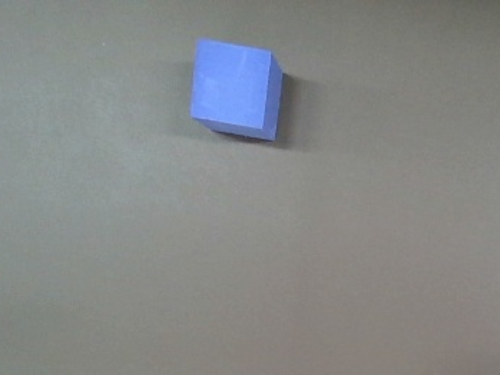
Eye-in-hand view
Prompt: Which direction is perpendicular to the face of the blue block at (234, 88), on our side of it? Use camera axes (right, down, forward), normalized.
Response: x=-0.19, y=-0.05, z=-0.98

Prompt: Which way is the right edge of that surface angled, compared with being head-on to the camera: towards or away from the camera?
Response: Towards the camera.

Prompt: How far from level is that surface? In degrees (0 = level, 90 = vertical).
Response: 0 deg.

